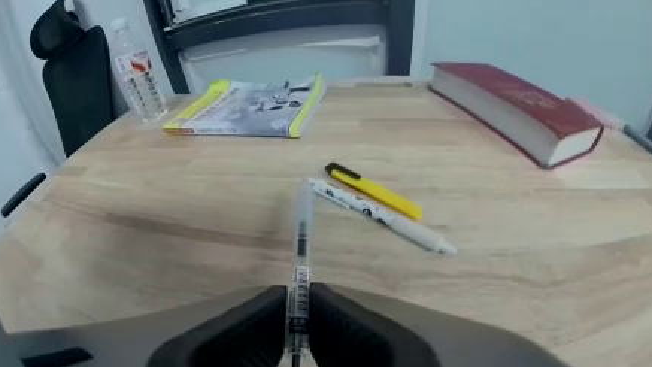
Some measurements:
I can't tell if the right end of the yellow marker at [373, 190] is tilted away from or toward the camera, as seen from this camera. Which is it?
toward

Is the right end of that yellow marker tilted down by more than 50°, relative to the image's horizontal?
no

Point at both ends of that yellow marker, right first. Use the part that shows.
[422, 215] and [326, 166]

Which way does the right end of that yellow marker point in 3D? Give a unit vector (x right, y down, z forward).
[0.78, 0.43, -0.45]

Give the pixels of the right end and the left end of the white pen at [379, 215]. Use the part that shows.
[456, 251] and [308, 181]

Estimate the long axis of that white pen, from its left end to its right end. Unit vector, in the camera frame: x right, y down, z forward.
[0.81, 0.37, -0.46]

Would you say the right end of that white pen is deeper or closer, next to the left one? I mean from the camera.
closer

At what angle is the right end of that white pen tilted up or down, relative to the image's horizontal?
down by 25°

